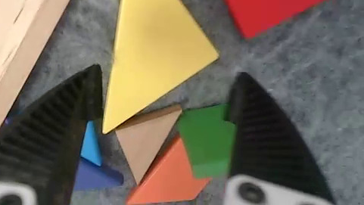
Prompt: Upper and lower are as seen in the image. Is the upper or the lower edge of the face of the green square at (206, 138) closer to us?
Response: the lower edge

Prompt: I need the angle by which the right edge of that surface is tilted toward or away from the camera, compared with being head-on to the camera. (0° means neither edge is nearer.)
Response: 5° toward the camera

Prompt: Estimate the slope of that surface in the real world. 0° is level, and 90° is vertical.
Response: 69°

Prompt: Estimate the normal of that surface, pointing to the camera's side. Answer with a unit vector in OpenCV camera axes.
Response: (-0.12, -0.59, -0.80)

